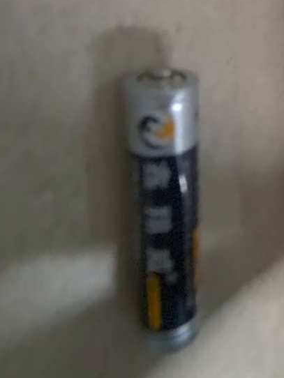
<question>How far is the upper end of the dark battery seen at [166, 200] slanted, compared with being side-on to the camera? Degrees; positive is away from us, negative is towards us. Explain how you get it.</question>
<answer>Ends: upper [160, 68]; lower [172, 348]
Axis, lower to upper (right, down, forward): x=-0.09, y=-0.87, z=-0.48
Result: -32</answer>
